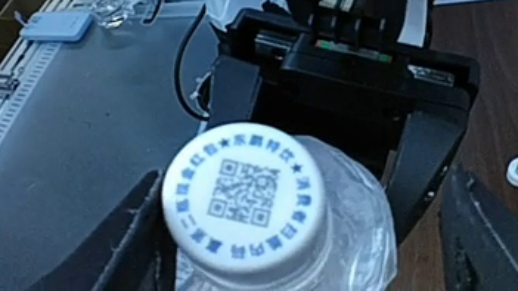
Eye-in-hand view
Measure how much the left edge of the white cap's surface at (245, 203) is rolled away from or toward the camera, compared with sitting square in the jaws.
away from the camera by 3°

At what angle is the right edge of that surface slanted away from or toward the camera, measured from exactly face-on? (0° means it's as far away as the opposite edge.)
toward the camera by 10°

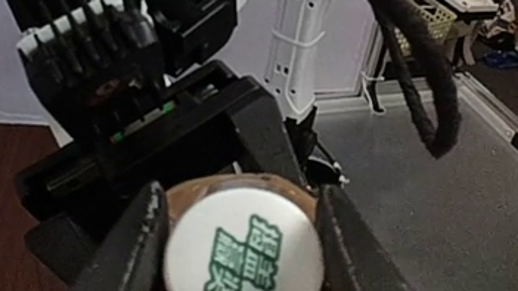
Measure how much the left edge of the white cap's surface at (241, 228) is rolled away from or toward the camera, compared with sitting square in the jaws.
toward the camera by 5°

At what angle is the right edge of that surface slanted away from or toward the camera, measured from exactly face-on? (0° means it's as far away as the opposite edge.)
away from the camera by 6°

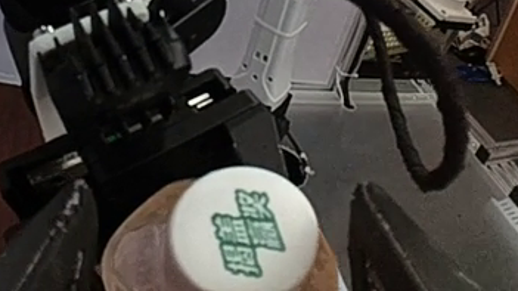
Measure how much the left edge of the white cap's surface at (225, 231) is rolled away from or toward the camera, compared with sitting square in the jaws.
toward the camera by 10°

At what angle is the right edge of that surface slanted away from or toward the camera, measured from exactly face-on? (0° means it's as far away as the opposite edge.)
away from the camera by 11°

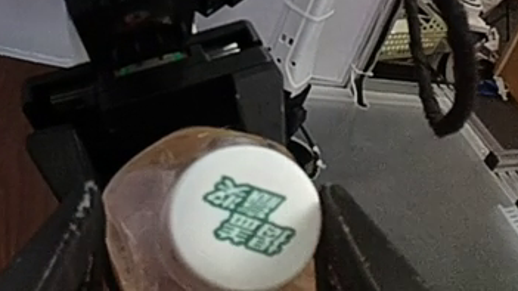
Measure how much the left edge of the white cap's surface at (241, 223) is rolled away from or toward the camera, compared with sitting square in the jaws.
toward the camera by 8°

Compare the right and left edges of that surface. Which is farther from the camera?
the right edge

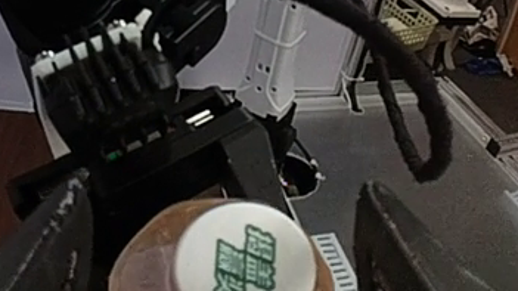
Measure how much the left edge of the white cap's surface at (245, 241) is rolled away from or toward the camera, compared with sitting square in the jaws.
toward the camera by 15°

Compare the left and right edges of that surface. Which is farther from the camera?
the right edge

